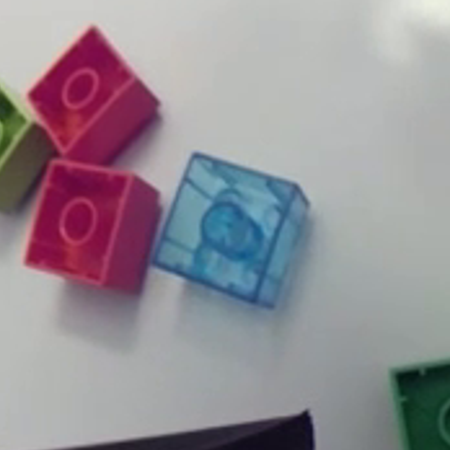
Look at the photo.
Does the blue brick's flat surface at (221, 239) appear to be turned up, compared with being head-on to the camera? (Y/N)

Y

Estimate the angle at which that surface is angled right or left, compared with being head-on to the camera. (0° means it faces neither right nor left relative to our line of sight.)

15° left

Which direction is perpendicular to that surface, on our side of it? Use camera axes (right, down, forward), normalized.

[-0.24, -0.30, -0.92]

